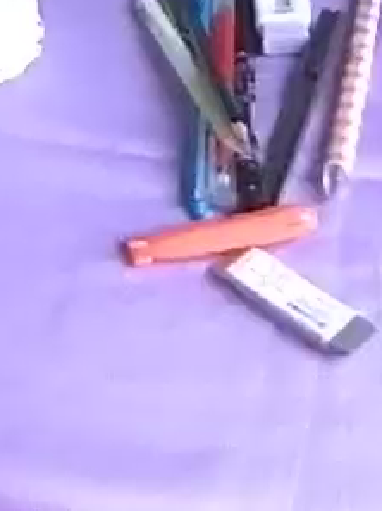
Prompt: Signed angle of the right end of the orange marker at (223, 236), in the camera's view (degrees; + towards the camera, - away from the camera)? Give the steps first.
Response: Ends: right (319, 216); left (126, 251)
Axis, left to right (right, down, forward): (0.97, -0.21, -0.15)
Result: 7

